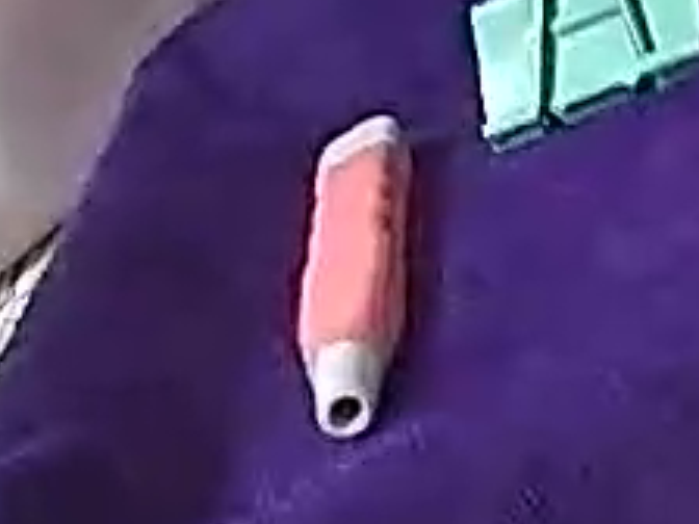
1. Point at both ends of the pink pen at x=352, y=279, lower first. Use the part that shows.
x=342, y=438 and x=370, y=120
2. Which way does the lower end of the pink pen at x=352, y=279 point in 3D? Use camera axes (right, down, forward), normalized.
(-0.02, 0.50, -0.87)
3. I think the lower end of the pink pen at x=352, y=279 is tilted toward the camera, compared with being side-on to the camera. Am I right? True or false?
true
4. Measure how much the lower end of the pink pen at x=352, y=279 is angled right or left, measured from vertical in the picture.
left by 5 degrees
